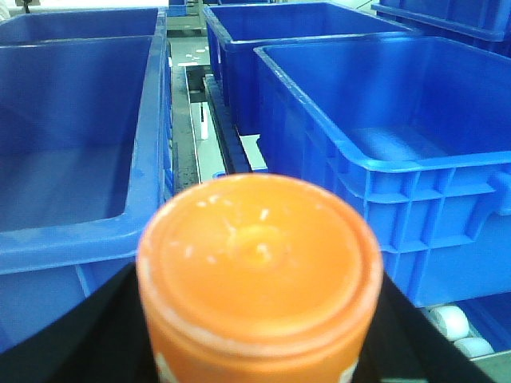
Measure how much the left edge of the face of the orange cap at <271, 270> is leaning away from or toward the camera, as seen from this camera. 5° toward the camera
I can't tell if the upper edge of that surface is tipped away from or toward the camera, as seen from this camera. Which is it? Away from the camera
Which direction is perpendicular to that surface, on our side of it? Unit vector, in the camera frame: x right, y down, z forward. x=0.04, y=-0.71, z=-0.71
